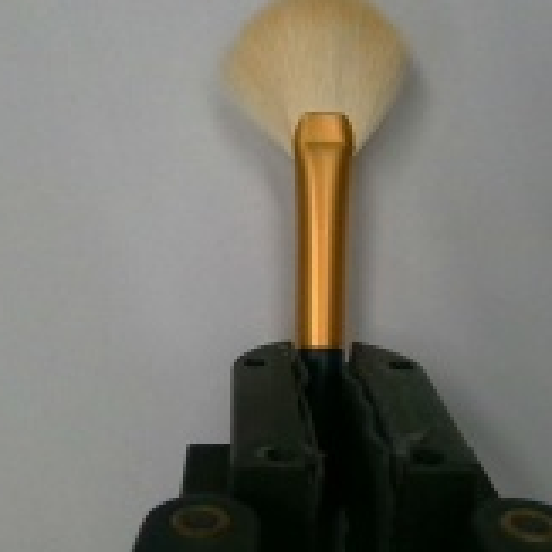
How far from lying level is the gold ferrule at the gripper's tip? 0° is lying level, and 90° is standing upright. 7°.
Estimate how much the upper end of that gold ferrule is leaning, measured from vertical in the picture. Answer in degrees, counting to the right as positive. 0
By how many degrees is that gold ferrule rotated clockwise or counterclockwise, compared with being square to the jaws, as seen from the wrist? 0°.
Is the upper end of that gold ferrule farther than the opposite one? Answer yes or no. Yes.
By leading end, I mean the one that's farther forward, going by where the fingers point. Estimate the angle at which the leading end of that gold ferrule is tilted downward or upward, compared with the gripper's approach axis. 70° upward.
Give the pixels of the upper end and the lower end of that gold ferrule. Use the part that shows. (323,113) and (321,347)
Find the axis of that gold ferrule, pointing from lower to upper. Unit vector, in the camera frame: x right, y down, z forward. x=0.01, y=-0.99, z=0.13
